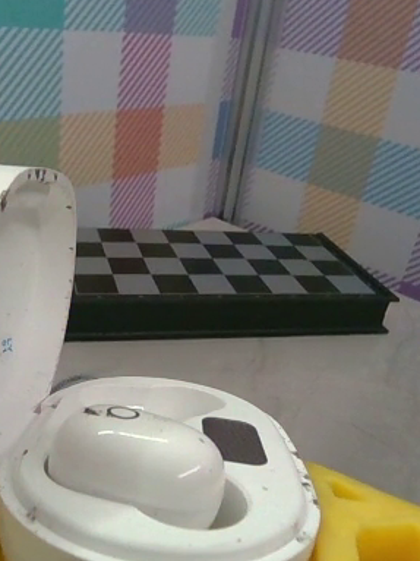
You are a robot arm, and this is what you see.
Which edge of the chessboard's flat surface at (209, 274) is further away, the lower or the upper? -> The upper edge
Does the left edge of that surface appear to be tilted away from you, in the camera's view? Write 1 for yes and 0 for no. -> 0
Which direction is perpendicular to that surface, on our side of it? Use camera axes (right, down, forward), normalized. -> (0.16, -0.89, -0.43)
